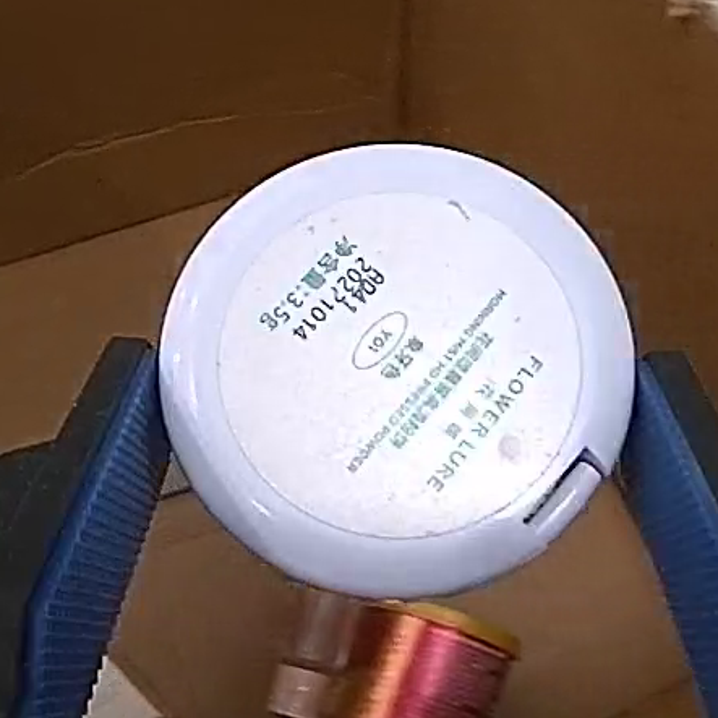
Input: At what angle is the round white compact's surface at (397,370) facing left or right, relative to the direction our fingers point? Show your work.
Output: Normal (right, down, forward): [-0.03, -0.25, -0.97]
Fingers: [0.02, -0.49, 0.87]
Result: left by 1°
